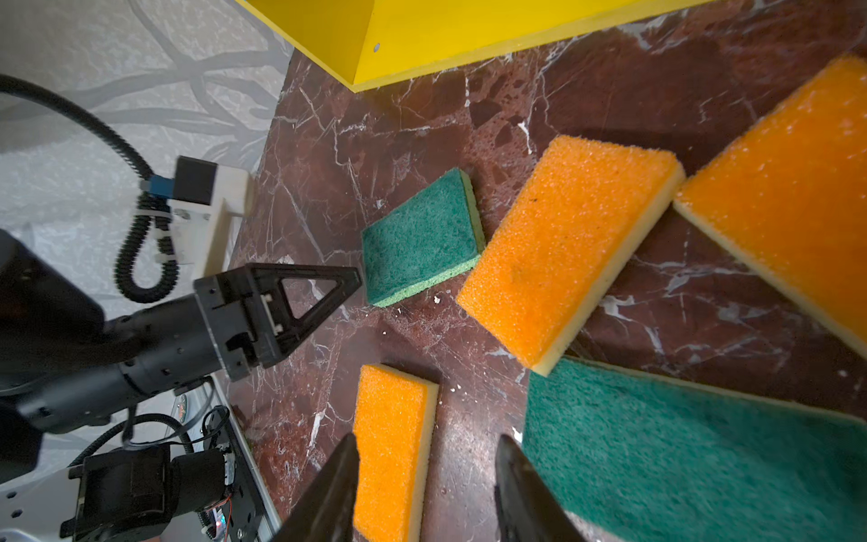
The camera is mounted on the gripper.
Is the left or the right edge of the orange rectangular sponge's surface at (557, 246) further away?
left
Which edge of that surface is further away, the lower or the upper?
upper
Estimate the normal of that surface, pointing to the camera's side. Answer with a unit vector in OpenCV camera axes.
(-0.68, -0.32, -0.66)
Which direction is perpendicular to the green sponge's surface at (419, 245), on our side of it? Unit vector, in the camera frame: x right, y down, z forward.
(-0.61, -0.16, -0.78)
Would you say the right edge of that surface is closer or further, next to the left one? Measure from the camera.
closer
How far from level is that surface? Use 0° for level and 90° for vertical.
1°
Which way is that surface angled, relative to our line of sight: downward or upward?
up
